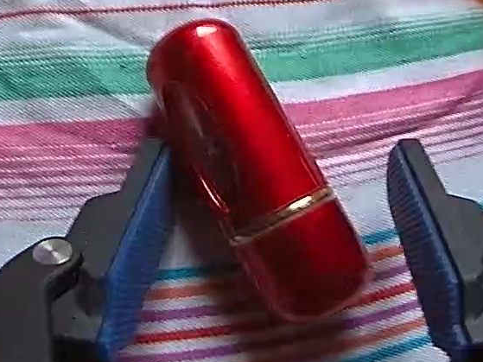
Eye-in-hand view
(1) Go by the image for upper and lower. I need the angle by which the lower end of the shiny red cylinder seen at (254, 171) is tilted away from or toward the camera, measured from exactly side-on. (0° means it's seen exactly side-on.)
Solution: Toward the camera by 6°
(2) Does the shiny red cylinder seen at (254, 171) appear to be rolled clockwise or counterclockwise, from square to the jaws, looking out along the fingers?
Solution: Counterclockwise
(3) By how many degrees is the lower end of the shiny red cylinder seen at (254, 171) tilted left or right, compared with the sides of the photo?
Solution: Right by 29°
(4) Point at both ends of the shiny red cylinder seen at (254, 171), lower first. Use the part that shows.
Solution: (335, 311) and (179, 27)
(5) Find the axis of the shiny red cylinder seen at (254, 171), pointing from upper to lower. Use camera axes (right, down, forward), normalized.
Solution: (0.47, 0.88, -0.08)
